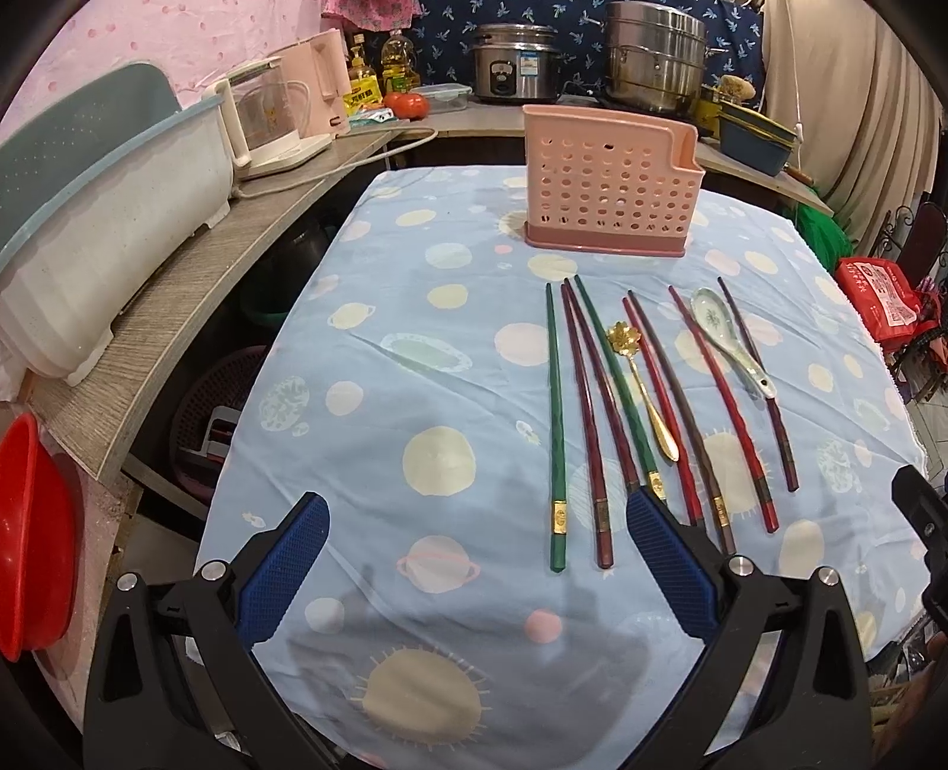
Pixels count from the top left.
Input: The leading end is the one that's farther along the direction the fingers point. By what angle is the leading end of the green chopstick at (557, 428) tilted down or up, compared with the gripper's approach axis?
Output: 37 deg up
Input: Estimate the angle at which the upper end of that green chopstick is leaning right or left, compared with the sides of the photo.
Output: 2 deg left
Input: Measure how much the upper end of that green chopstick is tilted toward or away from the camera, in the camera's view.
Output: 37 deg away from the camera
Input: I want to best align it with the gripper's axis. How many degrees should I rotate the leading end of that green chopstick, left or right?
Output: turn it 7 deg left
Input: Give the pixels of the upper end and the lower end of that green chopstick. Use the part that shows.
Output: (547, 283) and (557, 572)
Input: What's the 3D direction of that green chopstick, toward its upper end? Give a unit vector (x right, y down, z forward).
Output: (0.09, -0.79, 0.61)
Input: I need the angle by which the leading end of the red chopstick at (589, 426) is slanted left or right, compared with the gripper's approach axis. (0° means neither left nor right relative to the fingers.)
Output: 3 deg right
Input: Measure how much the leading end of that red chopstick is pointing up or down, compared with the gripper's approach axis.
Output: 37 deg up
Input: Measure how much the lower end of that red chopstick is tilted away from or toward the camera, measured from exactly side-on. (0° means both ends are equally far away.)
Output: 36 deg toward the camera
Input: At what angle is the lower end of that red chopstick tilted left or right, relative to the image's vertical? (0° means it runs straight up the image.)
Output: 9 deg right
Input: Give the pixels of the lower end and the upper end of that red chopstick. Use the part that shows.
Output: (605, 569) and (562, 284)
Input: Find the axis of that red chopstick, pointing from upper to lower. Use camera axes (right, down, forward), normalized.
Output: (-0.04, 0.79, -0.61)
